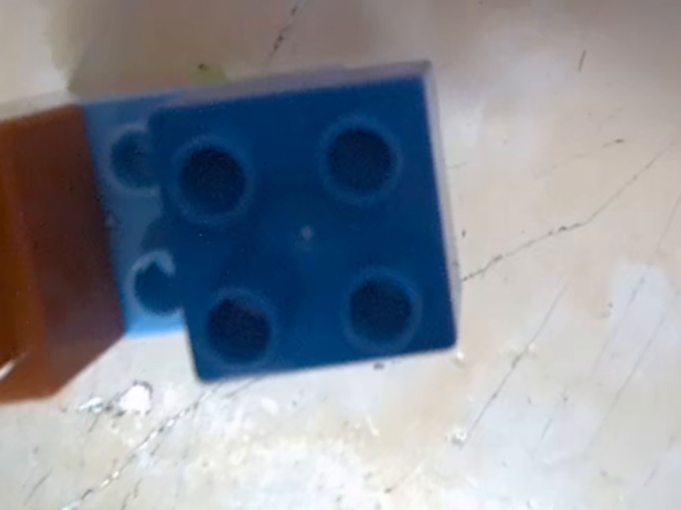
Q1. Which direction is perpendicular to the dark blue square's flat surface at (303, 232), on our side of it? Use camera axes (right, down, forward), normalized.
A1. [-0.15, 0.28, -0.95]

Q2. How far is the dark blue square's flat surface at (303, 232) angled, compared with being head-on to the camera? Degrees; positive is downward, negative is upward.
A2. 15

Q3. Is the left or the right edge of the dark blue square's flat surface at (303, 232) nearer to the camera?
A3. The right edge

